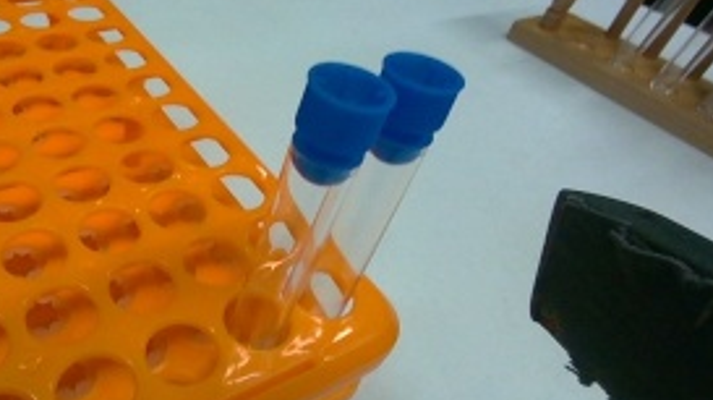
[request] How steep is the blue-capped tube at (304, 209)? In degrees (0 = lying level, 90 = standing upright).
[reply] 86 degrees
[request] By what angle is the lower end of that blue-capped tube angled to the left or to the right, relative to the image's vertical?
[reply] 20 degrees to the left
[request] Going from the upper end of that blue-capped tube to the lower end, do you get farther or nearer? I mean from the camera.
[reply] Farther
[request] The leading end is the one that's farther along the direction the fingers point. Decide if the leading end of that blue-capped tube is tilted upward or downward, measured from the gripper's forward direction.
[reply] Downward
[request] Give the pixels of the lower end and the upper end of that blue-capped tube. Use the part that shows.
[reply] (253, 348) and (356, 68)
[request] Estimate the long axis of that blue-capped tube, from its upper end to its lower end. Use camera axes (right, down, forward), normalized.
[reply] [-0.30, 0.68, 0.67]
